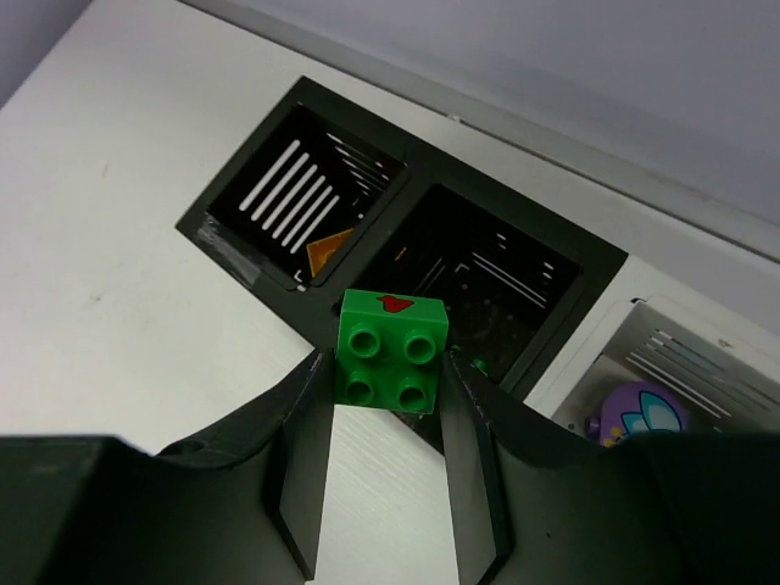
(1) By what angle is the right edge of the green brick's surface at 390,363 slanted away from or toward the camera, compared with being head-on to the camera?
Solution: 3 degrees away from the camera
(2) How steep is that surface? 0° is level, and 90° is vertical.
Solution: 34 degrees
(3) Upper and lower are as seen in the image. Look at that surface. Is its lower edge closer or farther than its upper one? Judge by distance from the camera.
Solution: farther
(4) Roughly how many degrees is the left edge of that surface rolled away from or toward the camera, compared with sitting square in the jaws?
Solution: 3 degrees toward the camera
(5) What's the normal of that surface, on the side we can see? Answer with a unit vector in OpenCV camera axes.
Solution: x=0.04, y=0.21, z=-0.98
